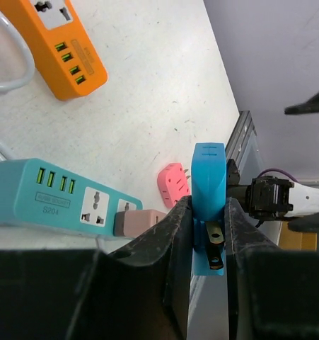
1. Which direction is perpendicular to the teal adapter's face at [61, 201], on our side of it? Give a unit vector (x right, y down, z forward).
(0.86, -0.08, -0.50)
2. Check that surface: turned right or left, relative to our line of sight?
right
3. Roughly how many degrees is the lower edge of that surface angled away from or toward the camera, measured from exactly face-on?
toward by 2°
